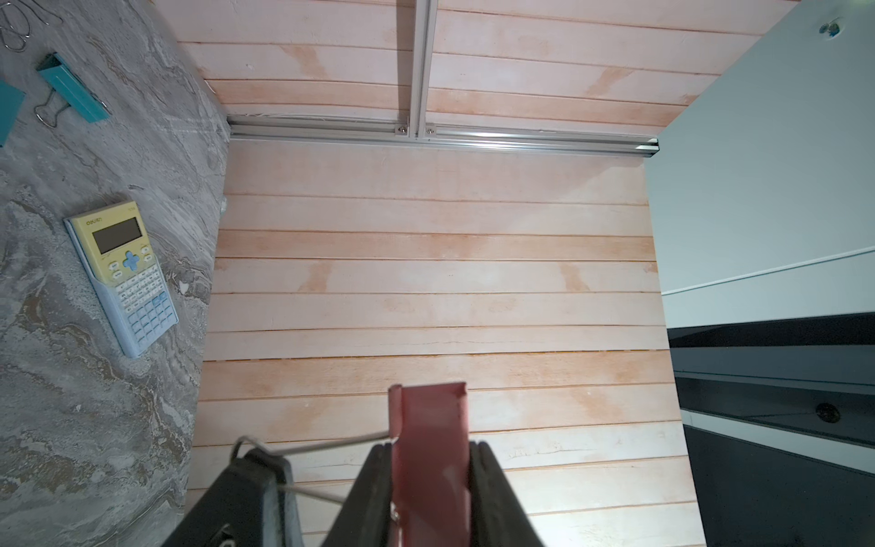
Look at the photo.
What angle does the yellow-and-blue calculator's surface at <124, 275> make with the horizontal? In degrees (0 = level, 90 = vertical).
2 degrees.
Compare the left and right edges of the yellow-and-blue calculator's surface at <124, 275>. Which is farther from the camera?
Right.
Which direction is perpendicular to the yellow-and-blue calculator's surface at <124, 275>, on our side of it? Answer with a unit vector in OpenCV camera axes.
(1.00, 0.01, 0.10)
